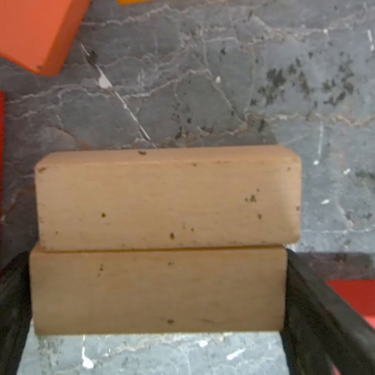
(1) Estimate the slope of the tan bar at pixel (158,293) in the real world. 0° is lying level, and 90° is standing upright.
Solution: 0°
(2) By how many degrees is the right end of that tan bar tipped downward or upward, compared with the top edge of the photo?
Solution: 1° upward
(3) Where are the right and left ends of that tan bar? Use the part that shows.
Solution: (294,292) and (22,295)
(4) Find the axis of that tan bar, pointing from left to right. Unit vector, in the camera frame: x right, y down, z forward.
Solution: [0.99, -0.03, 0.11]
